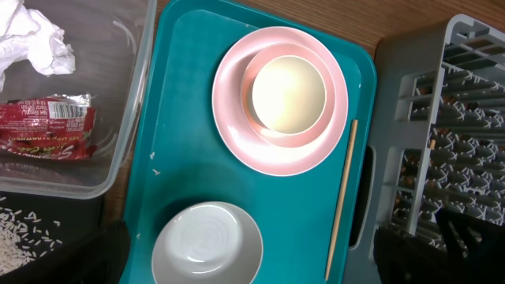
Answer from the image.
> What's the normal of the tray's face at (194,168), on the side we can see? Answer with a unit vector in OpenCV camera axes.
(0.30, 0.05, -0.95)
